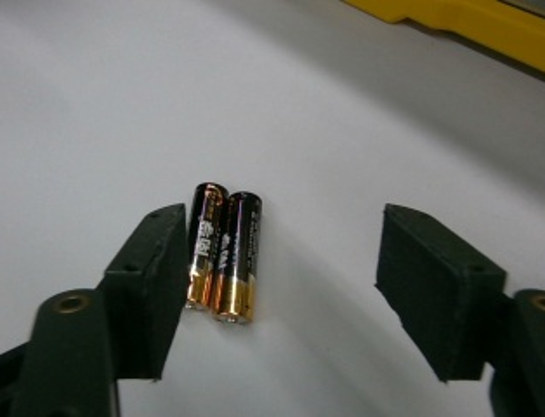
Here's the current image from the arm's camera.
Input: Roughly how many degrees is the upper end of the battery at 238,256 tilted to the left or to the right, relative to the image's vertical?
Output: 6° right
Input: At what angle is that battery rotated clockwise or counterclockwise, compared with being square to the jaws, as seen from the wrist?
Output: 7° CW
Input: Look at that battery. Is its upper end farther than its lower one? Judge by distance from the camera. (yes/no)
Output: yes
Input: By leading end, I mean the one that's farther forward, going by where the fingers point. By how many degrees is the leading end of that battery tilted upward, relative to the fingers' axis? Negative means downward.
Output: 46
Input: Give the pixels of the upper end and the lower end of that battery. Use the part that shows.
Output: 245,192 and 231,321
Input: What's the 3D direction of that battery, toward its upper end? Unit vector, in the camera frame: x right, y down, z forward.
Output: [0.06, -0.89, 0.46]
